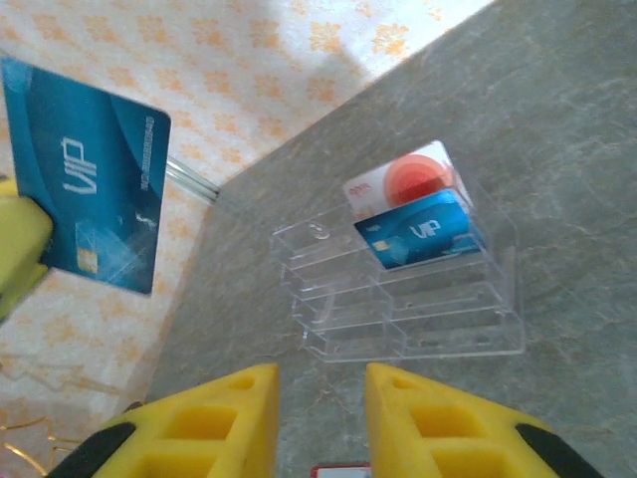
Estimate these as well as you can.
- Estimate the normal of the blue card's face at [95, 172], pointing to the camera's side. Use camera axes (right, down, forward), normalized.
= [-0.05, 0.53, -0.85]
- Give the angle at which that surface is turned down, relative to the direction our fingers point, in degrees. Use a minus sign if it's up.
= 6
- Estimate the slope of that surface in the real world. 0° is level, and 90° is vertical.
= 75 degrees.
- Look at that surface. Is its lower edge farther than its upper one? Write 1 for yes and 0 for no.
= 1
